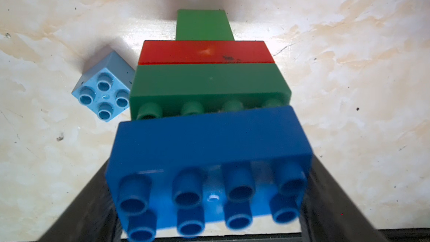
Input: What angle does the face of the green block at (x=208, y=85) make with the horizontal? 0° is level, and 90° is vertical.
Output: 88 degrees
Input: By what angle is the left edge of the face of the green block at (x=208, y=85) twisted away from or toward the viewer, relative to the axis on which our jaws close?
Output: 2 degrees toward the viewer
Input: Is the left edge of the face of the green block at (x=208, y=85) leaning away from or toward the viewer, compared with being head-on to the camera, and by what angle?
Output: 3 degrees toward the viewer
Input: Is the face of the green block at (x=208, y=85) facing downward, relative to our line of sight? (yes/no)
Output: no
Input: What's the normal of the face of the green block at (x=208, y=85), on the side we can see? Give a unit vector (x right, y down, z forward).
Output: x=0.05, y=-0.68, z=-0.73
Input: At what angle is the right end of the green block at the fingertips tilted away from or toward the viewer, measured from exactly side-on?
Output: 7 degrees away from the viewer
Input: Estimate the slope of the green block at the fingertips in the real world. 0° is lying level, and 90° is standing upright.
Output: 3 degrees
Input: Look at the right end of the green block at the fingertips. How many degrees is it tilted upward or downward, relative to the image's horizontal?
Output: 5 degrees upward
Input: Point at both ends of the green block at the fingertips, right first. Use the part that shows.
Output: (x=289, y=82) and (x=130, y=95)
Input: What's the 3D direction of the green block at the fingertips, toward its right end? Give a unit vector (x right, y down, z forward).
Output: x=0.99, y=-0.09, z=0.13
